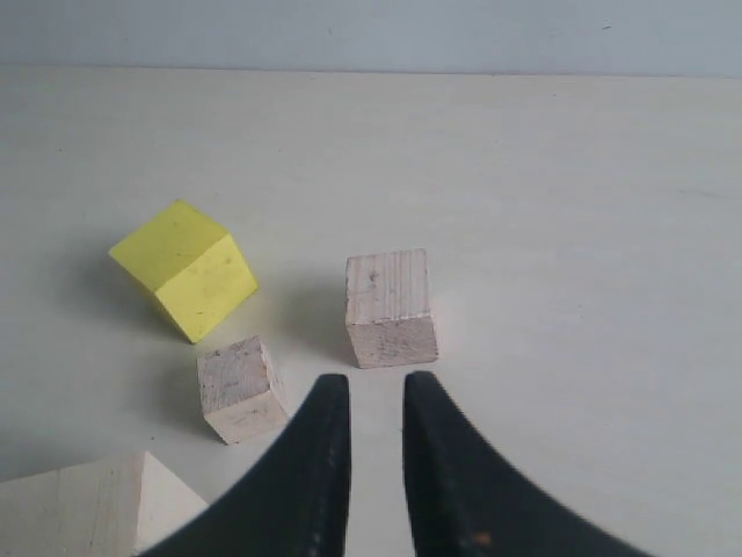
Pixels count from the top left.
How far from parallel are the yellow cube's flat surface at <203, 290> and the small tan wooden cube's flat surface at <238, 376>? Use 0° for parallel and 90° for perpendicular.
90°

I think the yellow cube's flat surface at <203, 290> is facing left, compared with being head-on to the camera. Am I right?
nope

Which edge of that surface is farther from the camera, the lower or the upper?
the lower edge

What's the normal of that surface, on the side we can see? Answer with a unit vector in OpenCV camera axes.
[0.71, 0.47, -0.53]

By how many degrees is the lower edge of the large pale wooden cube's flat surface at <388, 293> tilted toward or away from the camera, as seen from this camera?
36° toward the camera

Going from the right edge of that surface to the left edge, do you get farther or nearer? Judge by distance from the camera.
farther

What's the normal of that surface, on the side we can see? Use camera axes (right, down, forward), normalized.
[-0.19, -0.60, -0.78]

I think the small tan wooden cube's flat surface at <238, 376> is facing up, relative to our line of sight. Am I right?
yep

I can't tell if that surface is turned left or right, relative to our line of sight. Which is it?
left

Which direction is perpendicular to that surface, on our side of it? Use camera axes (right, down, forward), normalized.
[-0.19, -0.60, -0.77]

